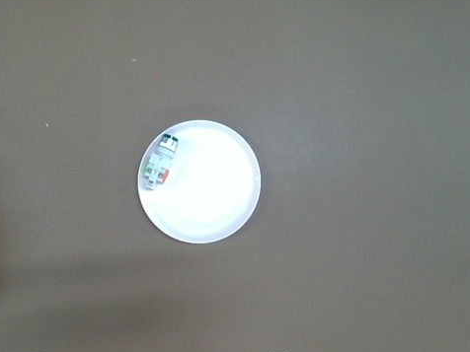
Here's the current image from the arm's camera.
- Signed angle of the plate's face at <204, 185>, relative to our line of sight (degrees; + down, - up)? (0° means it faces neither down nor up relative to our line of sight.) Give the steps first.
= Normal (right, down, forward): (0.09, -0.06, -0.99)
Result: -2
